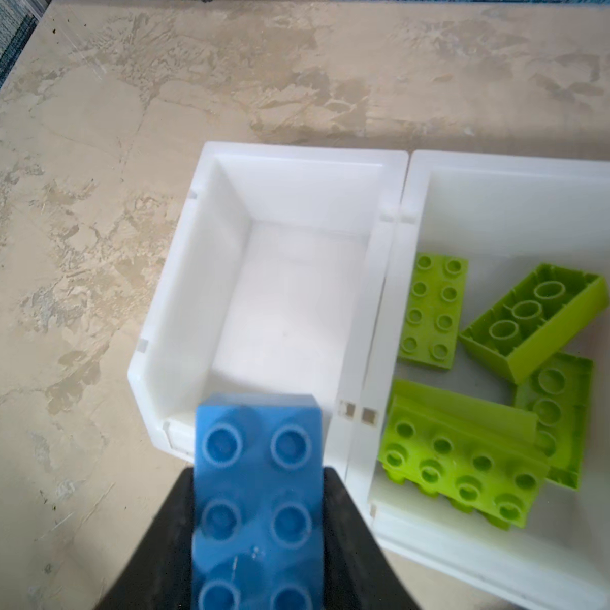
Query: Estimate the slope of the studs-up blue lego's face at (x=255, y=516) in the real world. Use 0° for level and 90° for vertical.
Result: 20°
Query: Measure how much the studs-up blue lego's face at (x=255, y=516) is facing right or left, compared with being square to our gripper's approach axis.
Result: 2° right
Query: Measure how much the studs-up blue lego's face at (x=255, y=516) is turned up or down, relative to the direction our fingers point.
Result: 38° up
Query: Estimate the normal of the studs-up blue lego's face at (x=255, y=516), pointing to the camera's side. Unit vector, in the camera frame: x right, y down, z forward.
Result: [0.17, -0.18, -0.97]
